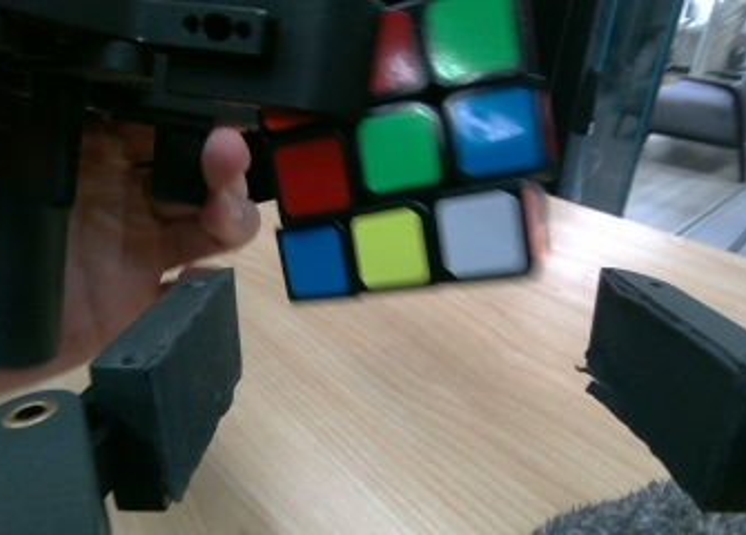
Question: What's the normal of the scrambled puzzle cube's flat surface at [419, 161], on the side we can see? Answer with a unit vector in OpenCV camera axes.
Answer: (-0.20, 0.21, -0.96)

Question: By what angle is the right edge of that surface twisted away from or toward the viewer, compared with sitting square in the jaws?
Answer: 12 deg toward.

